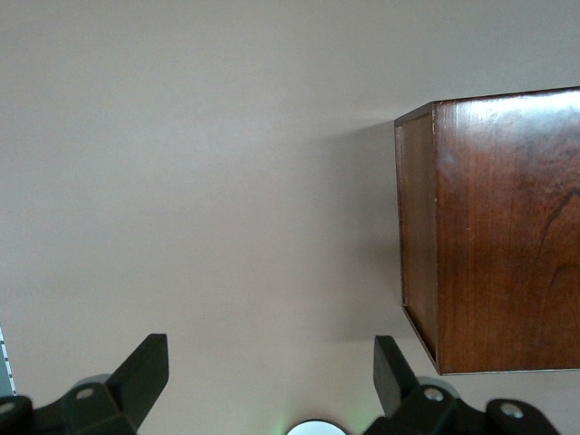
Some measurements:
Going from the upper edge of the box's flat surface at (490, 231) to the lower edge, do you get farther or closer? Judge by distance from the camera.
Farther

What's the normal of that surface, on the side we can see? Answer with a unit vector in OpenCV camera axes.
x=-0.09, y=0.16, z=-0.98

